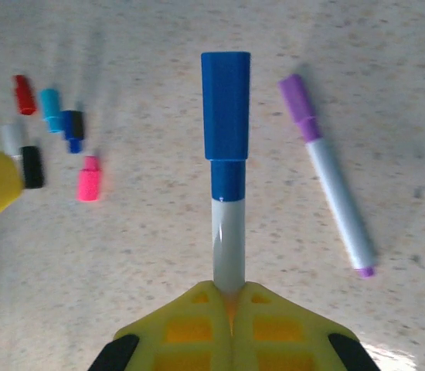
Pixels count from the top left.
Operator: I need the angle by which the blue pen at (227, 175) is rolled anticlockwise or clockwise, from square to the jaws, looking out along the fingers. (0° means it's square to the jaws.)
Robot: Anticlockwise by 1°
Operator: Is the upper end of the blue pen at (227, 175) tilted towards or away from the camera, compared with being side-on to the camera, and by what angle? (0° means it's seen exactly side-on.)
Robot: Towards by 16°
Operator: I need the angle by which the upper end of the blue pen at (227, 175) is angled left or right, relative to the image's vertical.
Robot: Left by 2°
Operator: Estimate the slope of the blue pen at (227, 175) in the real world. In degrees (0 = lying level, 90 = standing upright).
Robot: 11°
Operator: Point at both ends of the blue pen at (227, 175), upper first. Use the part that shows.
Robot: (224, 52) and (231, 294)
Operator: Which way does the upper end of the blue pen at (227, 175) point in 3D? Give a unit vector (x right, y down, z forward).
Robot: x=-0.04, y=-0.96, z=-0.27
